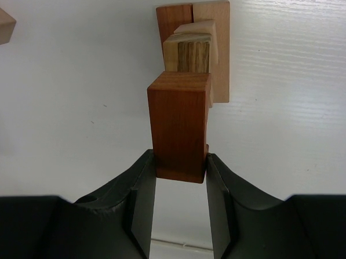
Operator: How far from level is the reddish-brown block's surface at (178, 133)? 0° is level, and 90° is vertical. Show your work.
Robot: Normal (right, down, forward): (-0.23, 0.52, -0.82)
Up: (-0.20, 0.55, -0.81)
Result: 2°
